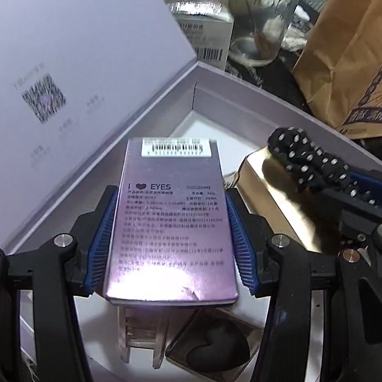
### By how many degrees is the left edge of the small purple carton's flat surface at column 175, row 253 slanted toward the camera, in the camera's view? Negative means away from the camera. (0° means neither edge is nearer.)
-3

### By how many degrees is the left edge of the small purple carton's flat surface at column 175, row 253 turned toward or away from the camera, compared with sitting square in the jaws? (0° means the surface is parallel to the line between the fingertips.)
Away by 5°

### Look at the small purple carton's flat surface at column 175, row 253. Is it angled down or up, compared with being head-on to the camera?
Up

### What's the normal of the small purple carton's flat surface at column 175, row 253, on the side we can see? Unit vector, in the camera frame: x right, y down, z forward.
x=-0.01, y=-0.61, z=-0.79

